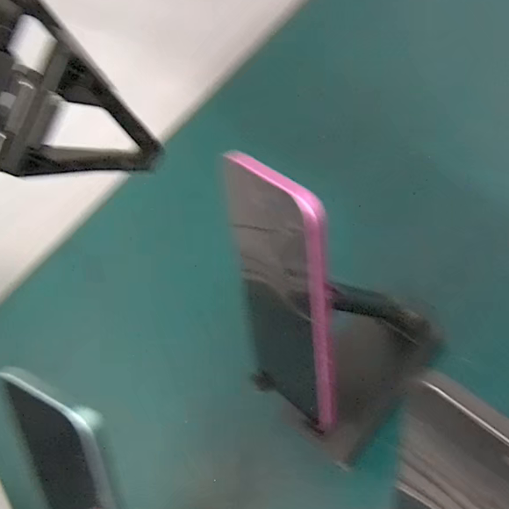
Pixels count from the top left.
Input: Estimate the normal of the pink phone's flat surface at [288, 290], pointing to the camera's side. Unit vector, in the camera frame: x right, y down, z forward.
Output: (-0.79, 0.41, -0.45)
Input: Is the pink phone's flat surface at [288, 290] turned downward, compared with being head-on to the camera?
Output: yes
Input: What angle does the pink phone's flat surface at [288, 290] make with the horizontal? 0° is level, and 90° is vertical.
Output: 65°
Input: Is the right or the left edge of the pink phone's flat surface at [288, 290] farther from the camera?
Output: left
